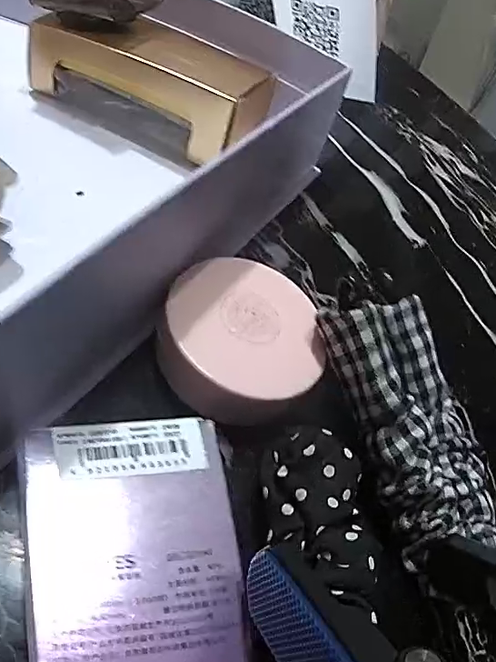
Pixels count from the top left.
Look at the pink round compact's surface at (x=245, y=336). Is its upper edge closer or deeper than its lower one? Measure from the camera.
deeper
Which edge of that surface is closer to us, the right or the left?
the left edge
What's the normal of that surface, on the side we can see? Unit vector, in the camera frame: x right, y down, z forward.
[0.34, -0.56, -0.75]
